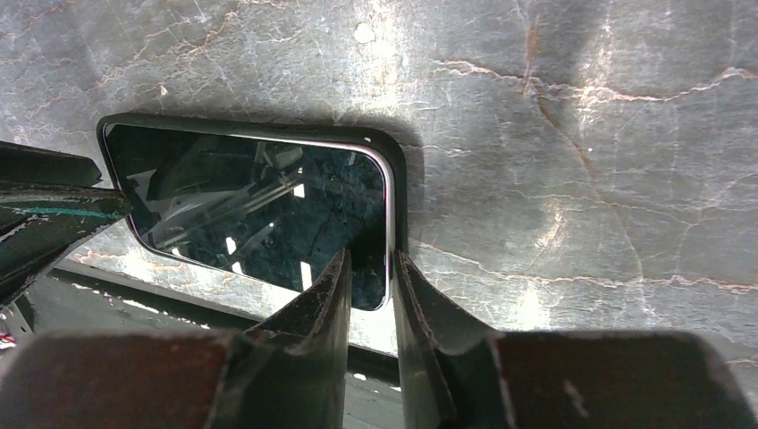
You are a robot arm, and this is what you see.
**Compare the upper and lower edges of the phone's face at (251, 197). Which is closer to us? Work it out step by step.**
Normal (right, down, forward): [-0.38, 0.42, -0.83]
Result: Upper.

